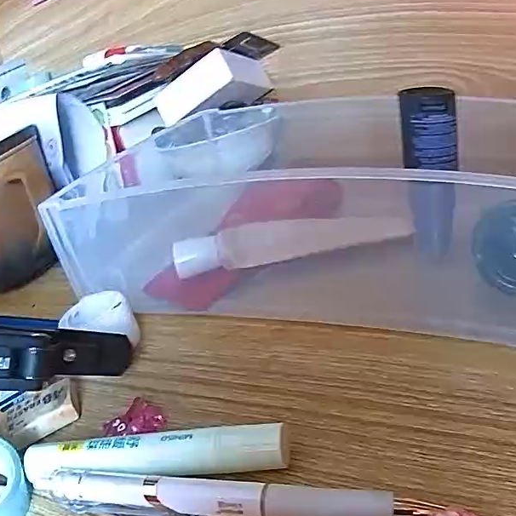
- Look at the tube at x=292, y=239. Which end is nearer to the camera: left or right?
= Right.
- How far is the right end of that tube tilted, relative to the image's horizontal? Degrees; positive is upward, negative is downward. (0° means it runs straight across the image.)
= 8
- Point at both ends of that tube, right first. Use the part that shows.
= x=413, y=226 and x=172, y=261
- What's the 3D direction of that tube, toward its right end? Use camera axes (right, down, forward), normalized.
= [0.82, -0.11, -0.56]
